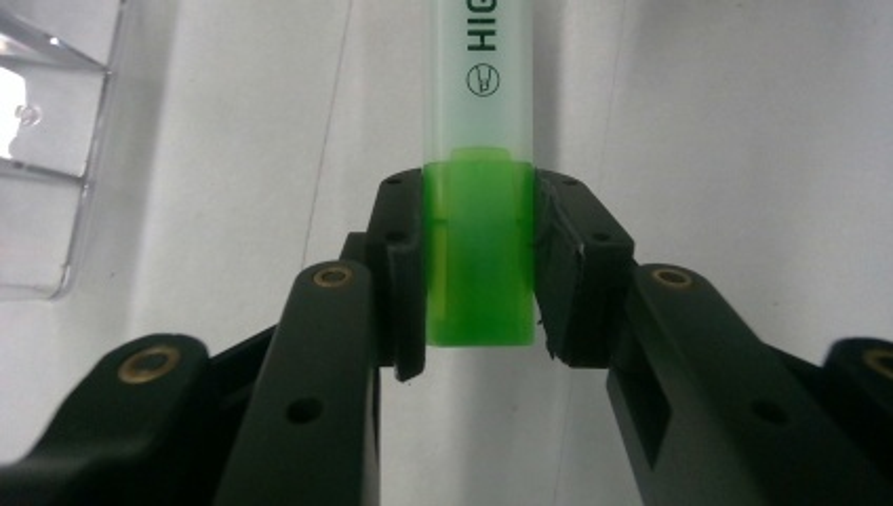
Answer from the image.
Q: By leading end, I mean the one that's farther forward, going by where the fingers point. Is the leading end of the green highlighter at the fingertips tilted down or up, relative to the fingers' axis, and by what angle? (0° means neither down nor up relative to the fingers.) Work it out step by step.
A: Ends: upper (485, 0); lower (474, 346)
Axis, lower to upper (right, down, forward): x=0.03, y=-1.00, z=-0.02
Fingers: x=0.00, y=-0.30, z=0.95
Result: up by 73 deg
